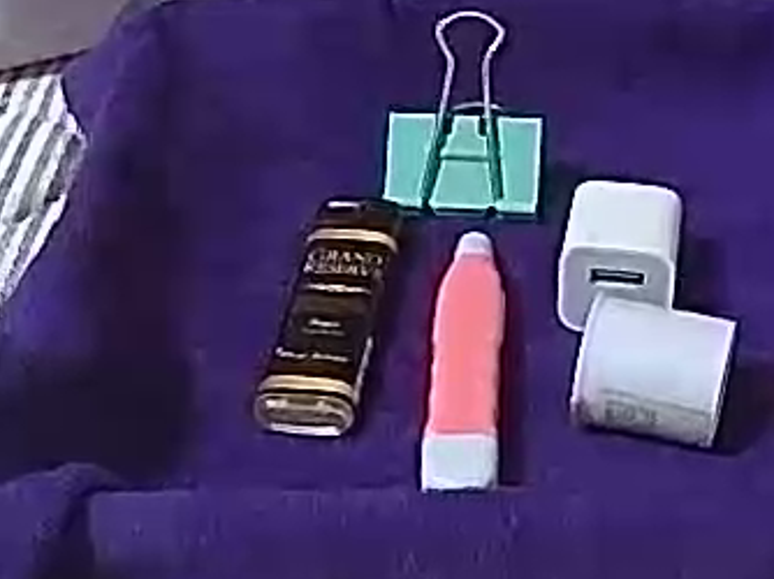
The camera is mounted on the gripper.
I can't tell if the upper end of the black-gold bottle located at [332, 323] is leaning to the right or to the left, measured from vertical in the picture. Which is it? Right
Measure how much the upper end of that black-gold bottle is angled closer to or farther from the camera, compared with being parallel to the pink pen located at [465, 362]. Closer by 2°
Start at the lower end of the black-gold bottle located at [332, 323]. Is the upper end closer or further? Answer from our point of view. Further
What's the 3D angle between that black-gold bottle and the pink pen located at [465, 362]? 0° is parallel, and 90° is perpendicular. 4°
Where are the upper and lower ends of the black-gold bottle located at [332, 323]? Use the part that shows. [365, 206] and [300, 440]
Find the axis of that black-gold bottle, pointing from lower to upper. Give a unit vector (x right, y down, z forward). [0.15, -0.64, 0.75]
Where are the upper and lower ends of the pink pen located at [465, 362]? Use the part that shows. [475, 234] and [456, 491]
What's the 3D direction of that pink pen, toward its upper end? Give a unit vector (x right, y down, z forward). [0.09, -0.63, 0.77]
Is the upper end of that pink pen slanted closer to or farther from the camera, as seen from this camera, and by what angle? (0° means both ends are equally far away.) Farther by 49°
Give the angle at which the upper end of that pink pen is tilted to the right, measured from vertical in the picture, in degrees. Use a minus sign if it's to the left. 4
